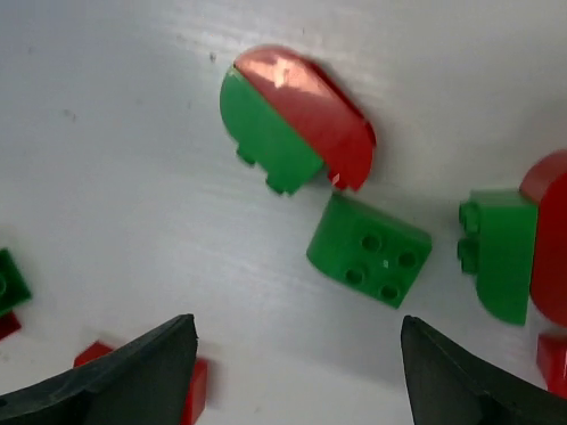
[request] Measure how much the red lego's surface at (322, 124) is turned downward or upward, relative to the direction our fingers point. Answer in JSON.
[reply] {"direction": "up", "degrees": 30}
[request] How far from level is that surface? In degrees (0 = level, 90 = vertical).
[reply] 3°
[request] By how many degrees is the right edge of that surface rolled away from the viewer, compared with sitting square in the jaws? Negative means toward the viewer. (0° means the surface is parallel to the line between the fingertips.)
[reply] -7
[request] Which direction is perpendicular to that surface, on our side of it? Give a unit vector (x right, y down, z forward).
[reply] x=-0.19, y=0.22, z=-0.96
